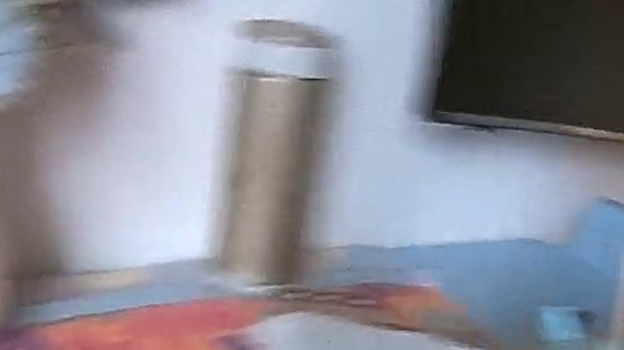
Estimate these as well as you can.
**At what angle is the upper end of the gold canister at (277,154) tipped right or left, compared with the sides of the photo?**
7° right.

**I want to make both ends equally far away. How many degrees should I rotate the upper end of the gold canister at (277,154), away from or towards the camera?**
Turn it 21° away from the camera.

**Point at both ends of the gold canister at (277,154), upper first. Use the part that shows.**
(292,21) and (258,288)

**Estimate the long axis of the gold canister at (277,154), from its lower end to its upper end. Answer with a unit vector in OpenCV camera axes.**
(0.15, -0.92, -0.36)

